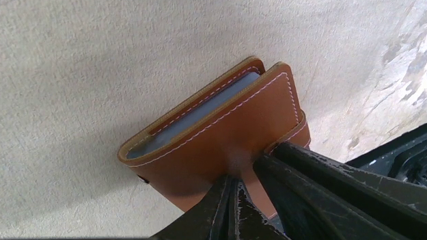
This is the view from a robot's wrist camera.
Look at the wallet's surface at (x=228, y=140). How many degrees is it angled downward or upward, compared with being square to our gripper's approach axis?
upward by 8°

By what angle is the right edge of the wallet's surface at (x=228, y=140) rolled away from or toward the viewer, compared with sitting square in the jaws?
away from the viewer by 29°

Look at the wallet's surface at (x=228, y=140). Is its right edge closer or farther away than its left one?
farther away

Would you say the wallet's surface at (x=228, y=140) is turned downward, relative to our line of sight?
yes

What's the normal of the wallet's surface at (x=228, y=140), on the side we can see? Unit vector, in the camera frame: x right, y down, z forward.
x=0.42, y=0.53, z=-0.74

